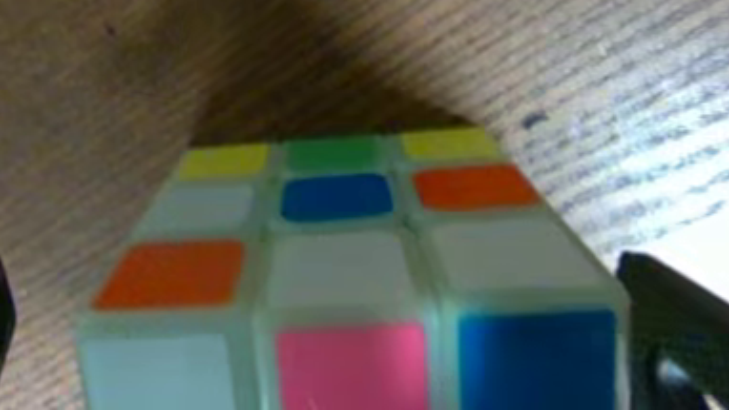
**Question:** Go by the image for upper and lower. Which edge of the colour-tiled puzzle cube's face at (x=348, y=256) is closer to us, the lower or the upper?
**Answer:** Lower

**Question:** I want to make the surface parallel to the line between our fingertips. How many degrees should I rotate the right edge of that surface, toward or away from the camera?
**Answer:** Turn it away from the camera by 5°

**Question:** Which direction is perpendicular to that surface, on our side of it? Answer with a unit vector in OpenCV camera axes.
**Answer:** (-0.05, -0.91, -0.42)

